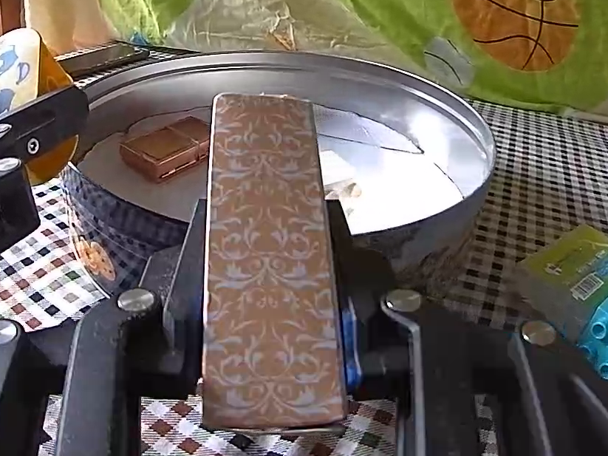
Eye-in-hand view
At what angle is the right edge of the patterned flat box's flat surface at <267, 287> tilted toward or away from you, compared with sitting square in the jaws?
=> away from me by 2°
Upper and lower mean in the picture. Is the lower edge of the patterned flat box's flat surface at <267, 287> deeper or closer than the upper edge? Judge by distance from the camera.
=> closer
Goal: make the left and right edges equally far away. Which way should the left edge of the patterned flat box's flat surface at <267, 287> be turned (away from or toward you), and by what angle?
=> turn it away from me by 3°
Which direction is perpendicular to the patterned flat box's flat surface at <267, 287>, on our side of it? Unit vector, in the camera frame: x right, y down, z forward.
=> [0.11, -0.46, -0.88]
